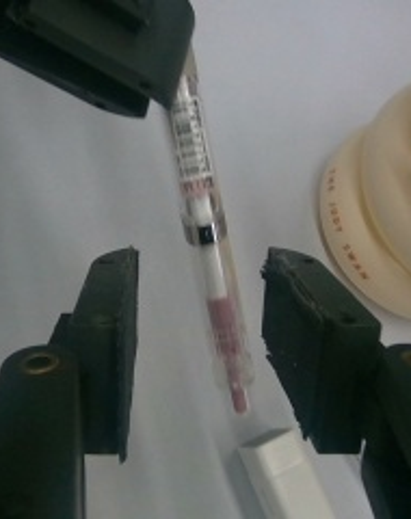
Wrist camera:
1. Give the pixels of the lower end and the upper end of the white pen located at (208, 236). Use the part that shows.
(244, 413) and (172, 55)
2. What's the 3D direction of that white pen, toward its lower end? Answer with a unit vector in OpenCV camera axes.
x=0.19, y=0.95, z=0.23
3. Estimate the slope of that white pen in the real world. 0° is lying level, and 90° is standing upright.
26°
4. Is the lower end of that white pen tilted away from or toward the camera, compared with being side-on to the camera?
away from the camera
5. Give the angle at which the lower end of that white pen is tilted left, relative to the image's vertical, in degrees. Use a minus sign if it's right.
-11
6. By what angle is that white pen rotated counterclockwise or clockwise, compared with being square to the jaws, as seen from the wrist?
counterclockwise by 13°
